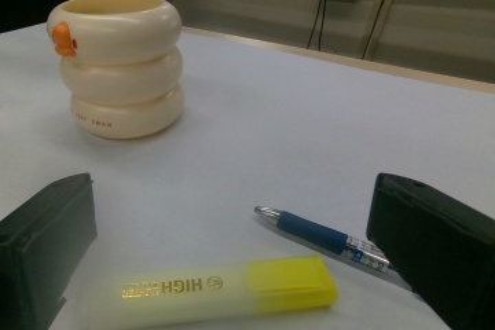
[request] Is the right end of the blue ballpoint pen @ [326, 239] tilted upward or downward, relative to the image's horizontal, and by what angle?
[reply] down by 24 degrees
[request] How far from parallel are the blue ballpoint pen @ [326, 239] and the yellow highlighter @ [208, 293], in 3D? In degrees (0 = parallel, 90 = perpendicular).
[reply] 37 degrees
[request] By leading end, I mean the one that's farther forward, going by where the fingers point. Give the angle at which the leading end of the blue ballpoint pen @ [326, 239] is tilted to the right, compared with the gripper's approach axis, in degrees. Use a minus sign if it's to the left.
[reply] -60
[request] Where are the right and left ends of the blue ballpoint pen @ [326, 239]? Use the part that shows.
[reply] [415, 277] and [255, 208]
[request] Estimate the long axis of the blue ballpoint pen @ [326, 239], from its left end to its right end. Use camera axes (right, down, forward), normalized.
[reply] [0.90, 0.34, -0.27]
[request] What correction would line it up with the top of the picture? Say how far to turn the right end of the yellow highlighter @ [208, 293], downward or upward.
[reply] turn it down by 5 degrees
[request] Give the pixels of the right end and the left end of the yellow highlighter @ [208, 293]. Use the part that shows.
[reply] [334, 281] and [80, 304]
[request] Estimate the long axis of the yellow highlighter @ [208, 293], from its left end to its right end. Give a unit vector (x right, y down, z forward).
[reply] [0.97, -0.06, 0.22]
